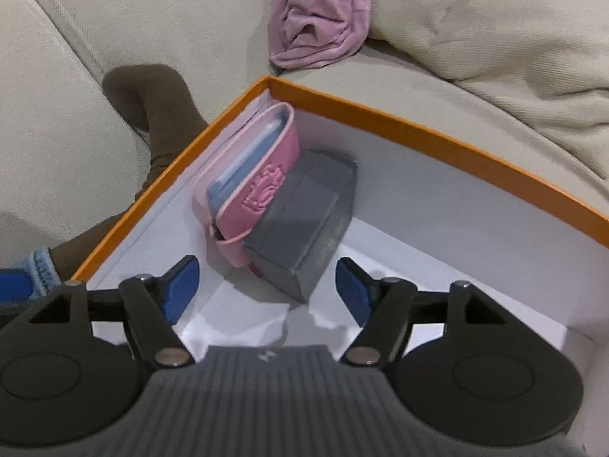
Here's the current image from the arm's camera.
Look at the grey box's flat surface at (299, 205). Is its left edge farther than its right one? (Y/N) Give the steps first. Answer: Normal (right, down, forward): (-0.16, -0.43, -0.89)
Result: Y
